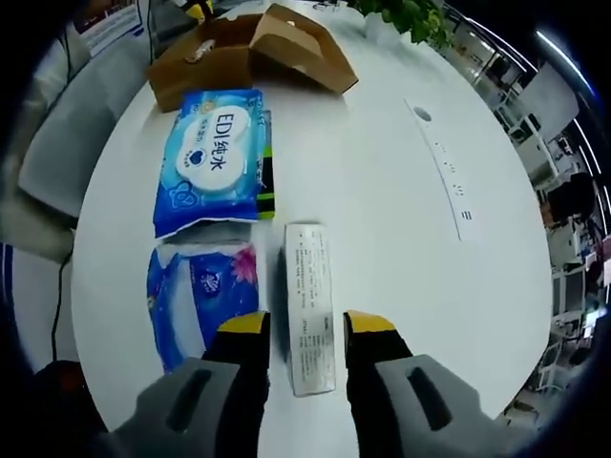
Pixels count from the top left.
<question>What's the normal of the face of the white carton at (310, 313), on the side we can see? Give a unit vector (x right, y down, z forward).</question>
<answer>[0.17, -0.31, -0.94]</answer>
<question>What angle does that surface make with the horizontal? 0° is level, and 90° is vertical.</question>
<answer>3°</answer>
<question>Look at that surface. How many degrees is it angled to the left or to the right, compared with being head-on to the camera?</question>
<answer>11° to the right</answer>
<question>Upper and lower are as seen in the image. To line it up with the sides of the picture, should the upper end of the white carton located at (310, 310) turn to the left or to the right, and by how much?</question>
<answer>Turn it 3° to the right</answer>
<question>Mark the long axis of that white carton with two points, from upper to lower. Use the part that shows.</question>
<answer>(305, 222) and (314, 396)</answer>
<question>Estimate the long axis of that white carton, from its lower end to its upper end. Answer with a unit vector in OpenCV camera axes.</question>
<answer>[-0.05, -0.95, 0.30]</answer>
